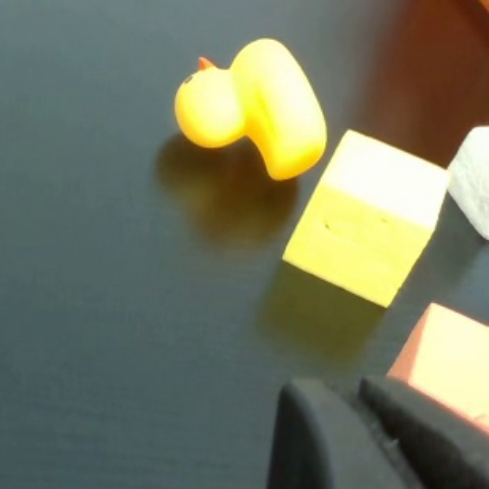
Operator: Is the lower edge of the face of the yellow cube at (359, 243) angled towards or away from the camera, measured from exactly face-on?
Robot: away from the camera
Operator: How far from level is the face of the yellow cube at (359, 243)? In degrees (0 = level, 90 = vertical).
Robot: 90 degrees
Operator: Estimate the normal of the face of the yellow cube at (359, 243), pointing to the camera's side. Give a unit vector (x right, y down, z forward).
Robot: x=-0.29, y=0.56, z=-0.78
